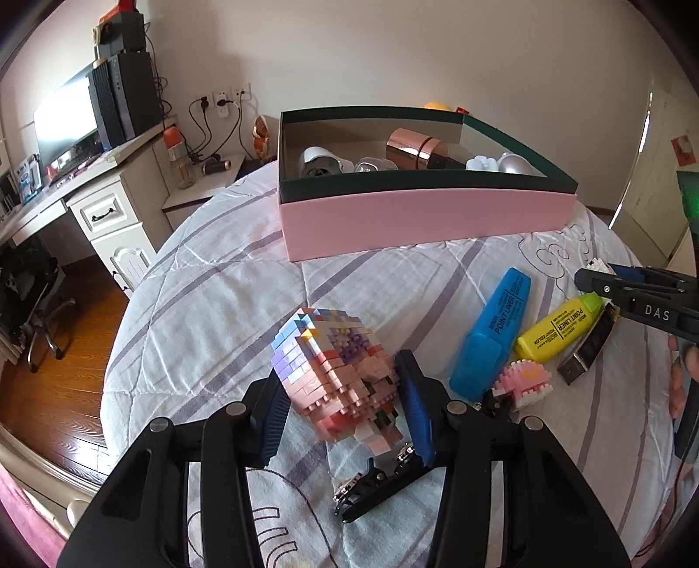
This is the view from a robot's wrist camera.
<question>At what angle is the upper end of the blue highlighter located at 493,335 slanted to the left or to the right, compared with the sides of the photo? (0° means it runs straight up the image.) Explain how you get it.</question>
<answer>Ends: upper 520,271; lower 460,396
Result: to the right by 26°</answer>
